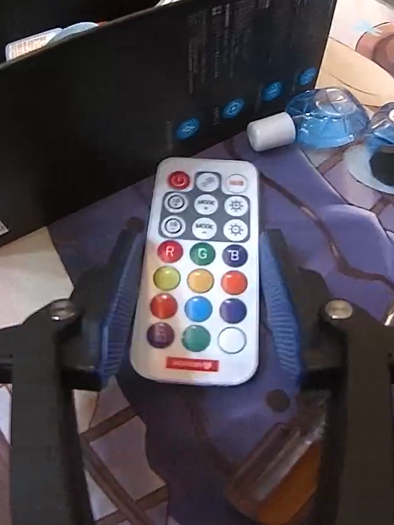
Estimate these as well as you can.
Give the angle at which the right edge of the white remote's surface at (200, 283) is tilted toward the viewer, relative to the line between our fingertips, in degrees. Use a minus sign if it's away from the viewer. 1
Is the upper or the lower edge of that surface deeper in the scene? upper
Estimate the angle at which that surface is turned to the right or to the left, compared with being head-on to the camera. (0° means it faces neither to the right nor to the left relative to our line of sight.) left by 1°
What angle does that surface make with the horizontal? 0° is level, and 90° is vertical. 2°
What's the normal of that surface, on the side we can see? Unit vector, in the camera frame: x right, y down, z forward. x=-0.02, y=-0.33, z=-0.94
